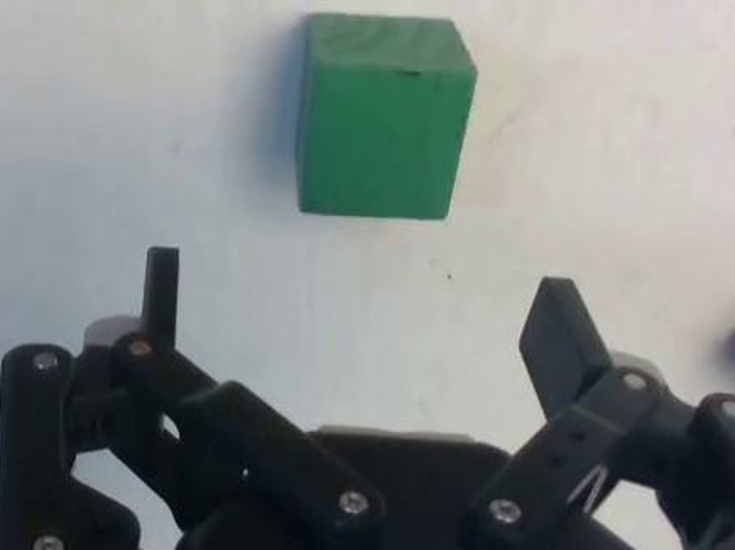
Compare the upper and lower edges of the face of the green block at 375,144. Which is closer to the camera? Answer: The upper edge
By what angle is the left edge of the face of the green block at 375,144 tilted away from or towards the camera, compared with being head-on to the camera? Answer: 3 degrees towards the camera
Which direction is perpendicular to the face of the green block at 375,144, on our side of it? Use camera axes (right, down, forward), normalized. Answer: (0.05, 0.53, -0.85)
